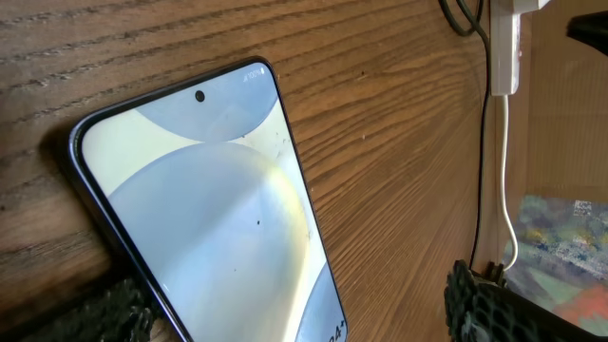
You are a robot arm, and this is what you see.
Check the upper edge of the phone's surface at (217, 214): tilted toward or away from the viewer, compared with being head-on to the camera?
Toward.

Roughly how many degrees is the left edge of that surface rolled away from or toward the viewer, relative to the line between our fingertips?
Toward by 50°.

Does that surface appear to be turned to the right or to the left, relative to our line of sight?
Right.

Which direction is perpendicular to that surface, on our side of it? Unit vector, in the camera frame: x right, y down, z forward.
(0.76, 0.07, -0.64)

